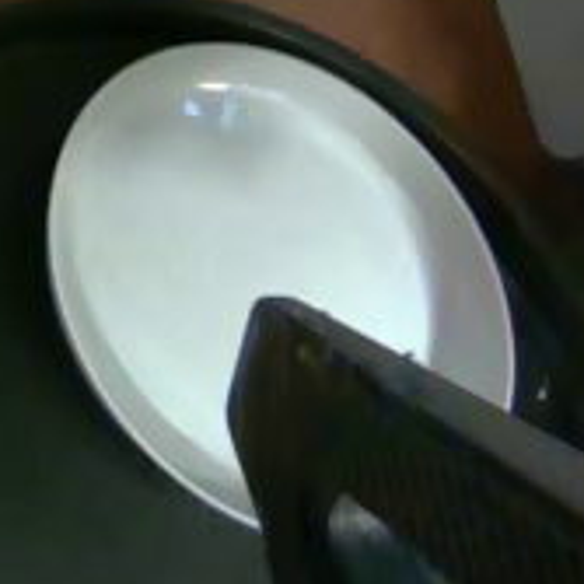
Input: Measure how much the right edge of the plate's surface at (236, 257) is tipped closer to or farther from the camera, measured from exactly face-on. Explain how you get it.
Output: Normal (right, down, forward): (0.56, -0.23, -0.80)
Result: 33 degrees farther from the camera
